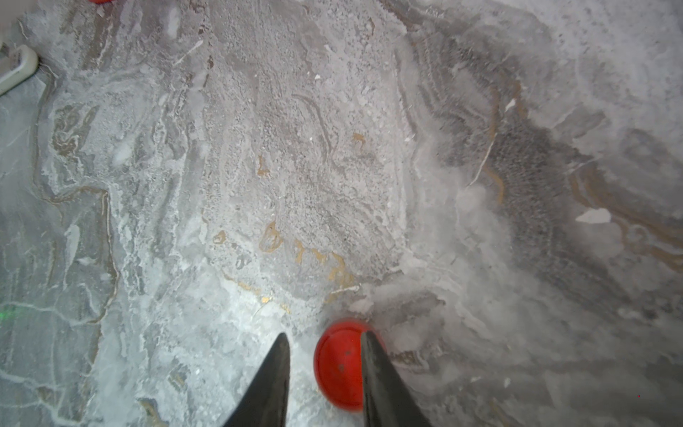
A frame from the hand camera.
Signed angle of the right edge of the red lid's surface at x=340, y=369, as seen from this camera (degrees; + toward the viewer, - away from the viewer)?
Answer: 9
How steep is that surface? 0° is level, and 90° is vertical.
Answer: 3°
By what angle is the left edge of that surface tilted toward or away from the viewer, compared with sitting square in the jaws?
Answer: 11° away
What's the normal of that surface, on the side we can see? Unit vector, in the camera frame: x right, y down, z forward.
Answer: [-0.14, -0.27, -0.95]
